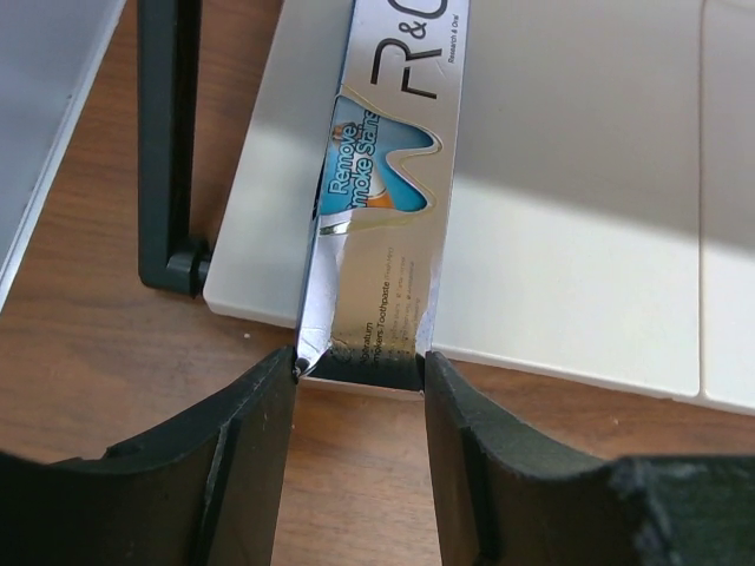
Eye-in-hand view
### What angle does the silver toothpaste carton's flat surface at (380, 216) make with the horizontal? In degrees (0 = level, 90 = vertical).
3°

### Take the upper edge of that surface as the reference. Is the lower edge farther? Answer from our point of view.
No

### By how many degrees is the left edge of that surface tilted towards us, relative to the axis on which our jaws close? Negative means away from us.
7

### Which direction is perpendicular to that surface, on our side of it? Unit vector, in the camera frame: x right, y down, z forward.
(0.12, -0.24, -0.96)

